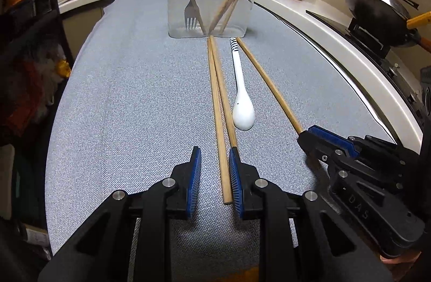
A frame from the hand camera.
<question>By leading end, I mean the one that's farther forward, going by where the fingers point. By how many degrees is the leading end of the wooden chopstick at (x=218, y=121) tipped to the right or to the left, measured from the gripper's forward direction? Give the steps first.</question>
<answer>Ends: upper (x=208, y=38); lower (x=228, y=203)
Axis, lower to upper (right, down, forward): [-0.08, -0.87, 0.48]
Fingers: [-0.01, -0.44, 0.90]
Result: left by 6°</answer>
